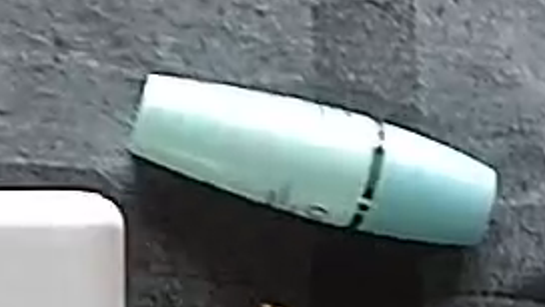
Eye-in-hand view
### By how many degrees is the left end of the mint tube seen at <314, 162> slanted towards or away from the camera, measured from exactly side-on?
8° towards the camera

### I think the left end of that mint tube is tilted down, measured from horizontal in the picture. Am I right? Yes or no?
no

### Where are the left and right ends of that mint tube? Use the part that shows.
<135, 108> and <492, 215>

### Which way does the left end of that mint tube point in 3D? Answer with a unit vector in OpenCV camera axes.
[-0.95, -0.28, -0.10]

